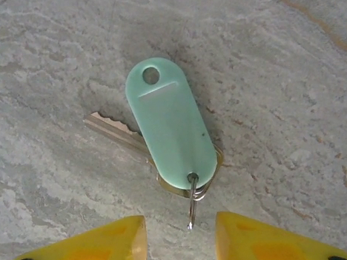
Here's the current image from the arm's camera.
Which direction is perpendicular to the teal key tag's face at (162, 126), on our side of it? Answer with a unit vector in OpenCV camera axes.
x=-0.07, y=0.16, z=-0.99
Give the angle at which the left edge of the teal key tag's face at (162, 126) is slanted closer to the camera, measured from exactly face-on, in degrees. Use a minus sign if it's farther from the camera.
-6
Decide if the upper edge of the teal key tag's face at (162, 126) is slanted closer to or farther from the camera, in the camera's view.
Closer.
